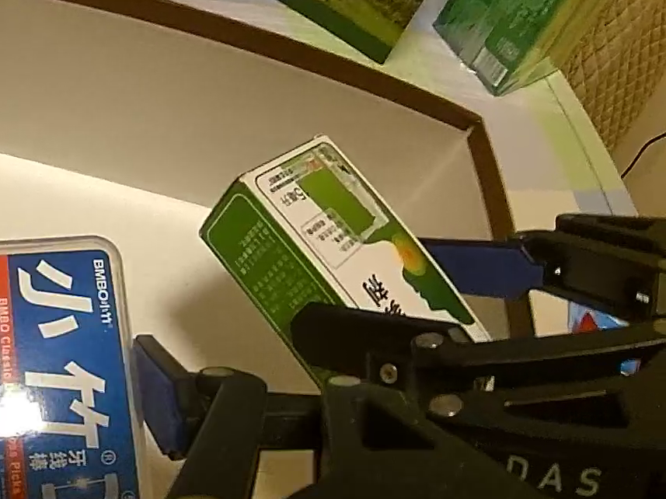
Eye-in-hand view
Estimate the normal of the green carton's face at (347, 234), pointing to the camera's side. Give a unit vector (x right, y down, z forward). [0.56, -0.54, -0.63]
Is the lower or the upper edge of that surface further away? the upper edge
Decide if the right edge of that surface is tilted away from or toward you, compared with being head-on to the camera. away
